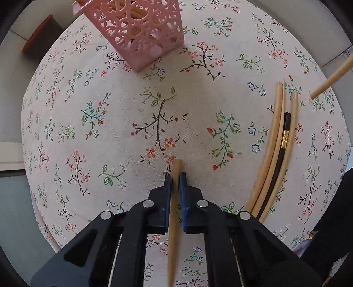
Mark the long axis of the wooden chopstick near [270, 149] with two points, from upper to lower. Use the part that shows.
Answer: [279, 83] and [247, 211]
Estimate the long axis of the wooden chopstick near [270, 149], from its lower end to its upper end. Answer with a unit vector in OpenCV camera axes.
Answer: (0.32, -0.95, -0.01)
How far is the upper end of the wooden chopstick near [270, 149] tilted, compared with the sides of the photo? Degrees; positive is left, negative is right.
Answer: -14
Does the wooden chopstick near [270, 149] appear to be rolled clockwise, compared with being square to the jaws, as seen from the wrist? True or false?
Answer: True
